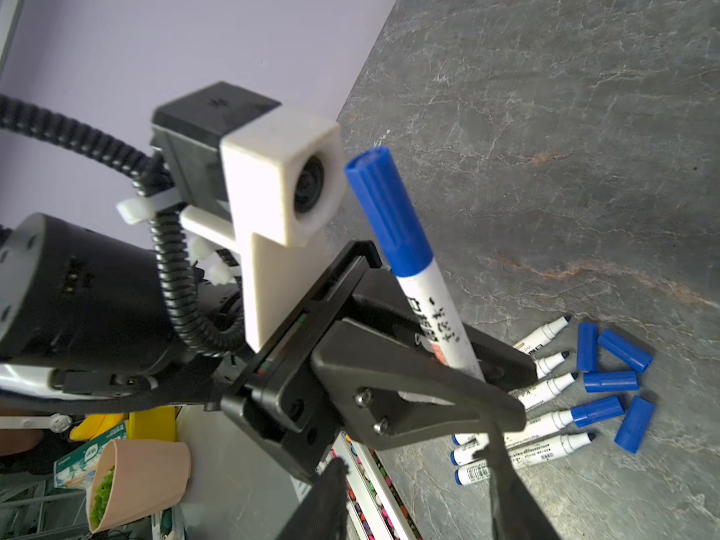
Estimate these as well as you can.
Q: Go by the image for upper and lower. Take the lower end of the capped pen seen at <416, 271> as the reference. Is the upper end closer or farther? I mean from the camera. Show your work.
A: Ends: upper <362, 153>; lower <470, 386>
Axis, lower to upper (right, down, forward): (-0.47, -0.80, -0.38)
Result: Closer.
